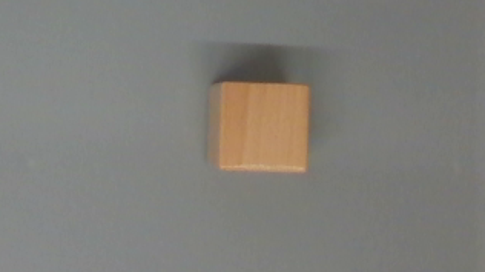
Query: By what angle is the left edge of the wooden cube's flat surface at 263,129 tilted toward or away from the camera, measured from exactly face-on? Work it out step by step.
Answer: Normal (right, down, forward): x=0.18, y=0.03, z=-0.98
Result: Toward by 12°
